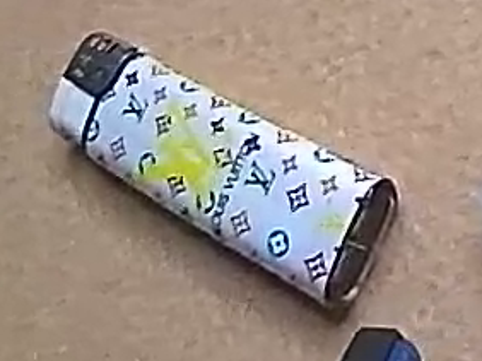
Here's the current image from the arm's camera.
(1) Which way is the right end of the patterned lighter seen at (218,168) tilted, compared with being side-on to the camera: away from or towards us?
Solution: Towards us
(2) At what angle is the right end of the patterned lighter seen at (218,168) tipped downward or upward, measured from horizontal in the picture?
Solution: Downward by 32 degrees
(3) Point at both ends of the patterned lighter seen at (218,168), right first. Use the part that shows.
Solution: (374,264) and (65,67)
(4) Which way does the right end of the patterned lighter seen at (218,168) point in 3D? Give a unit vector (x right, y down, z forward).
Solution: [0.66, 0.40, -0.63]
